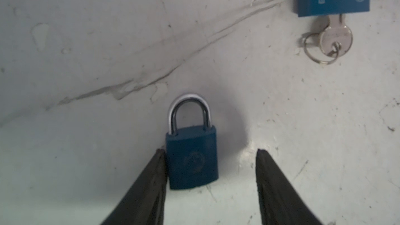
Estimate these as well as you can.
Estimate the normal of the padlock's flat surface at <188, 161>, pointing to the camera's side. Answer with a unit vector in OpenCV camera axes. [0.08, 0.29, -0.95]
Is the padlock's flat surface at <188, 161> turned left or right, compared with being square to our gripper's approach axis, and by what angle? right by 9°
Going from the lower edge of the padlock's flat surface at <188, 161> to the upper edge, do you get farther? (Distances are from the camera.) no
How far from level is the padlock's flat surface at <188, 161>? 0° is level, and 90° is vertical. 5°
